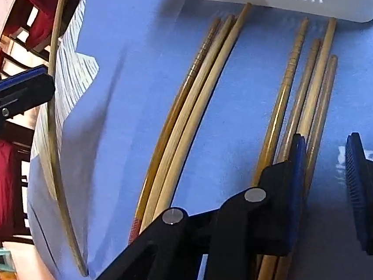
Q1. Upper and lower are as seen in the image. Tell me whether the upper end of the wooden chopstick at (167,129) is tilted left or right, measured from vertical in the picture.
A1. Right

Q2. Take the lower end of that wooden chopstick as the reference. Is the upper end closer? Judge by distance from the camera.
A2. Yes

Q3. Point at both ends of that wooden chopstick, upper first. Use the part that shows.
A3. (220,18) and (131,244)

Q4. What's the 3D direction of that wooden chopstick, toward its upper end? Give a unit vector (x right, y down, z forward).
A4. x=0.40, y=-0.91, z=-0.13

